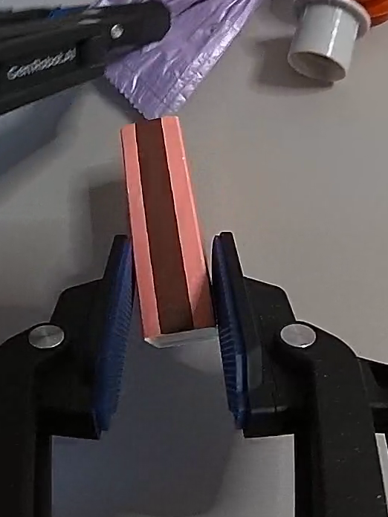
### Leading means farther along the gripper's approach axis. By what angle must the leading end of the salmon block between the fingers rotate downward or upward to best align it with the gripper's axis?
turn it down by 42°

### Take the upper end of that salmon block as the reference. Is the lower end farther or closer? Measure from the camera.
closer

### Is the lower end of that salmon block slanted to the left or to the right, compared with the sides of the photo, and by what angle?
right by 7°

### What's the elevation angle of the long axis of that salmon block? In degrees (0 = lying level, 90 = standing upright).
3°

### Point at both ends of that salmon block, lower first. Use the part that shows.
180,342 and 151,118

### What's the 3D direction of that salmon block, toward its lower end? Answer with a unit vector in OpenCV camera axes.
(0.14, 0.94, -0.31)

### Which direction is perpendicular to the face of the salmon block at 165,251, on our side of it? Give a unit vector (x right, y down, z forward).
(-0.15, -0.28, -0.95)

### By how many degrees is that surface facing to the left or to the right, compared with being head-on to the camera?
left by 13°

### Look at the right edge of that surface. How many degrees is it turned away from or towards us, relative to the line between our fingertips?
towards by 11°

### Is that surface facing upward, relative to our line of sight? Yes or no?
yes

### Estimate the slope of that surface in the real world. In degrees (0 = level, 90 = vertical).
11°

